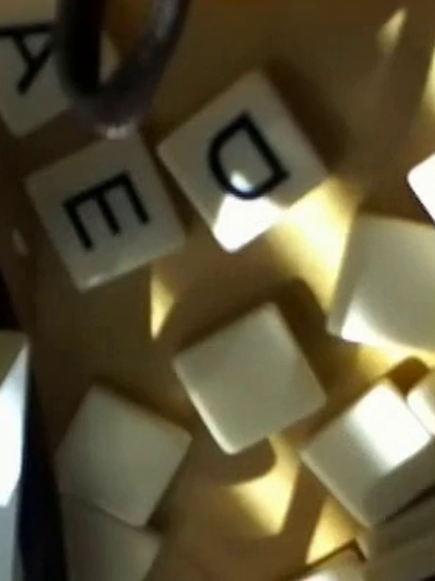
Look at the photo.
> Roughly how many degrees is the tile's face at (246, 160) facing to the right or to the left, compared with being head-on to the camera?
2 deg to the left
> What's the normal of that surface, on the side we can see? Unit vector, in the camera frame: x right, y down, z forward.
(-0.05, 0.16, -0.99)
